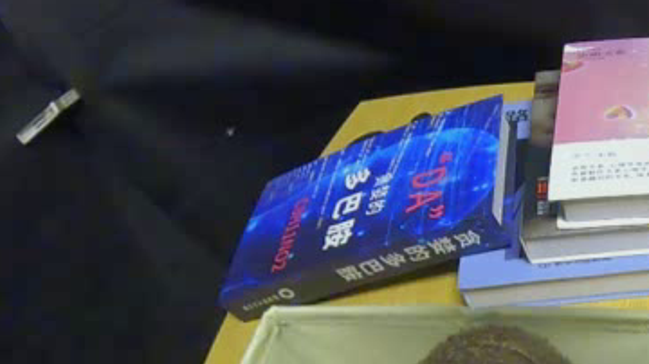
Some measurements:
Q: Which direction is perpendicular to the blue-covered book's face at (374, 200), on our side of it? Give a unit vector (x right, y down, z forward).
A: (-0.59, -0.66, -0.47)
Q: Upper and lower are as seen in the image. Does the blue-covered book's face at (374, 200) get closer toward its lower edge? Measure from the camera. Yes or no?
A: Yes.
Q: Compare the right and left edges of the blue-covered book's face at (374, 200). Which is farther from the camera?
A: The left edge.
